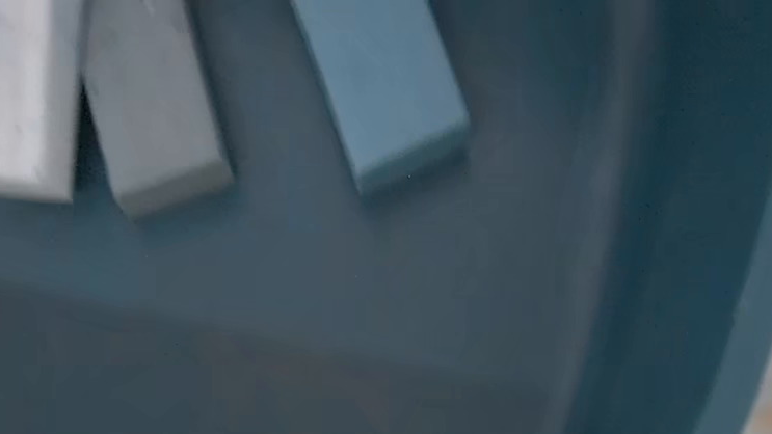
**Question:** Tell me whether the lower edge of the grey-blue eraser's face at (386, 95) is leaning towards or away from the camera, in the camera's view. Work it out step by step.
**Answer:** Normal (right, down, forward): [-0.10, -0.43, -0.90]
Result: towards

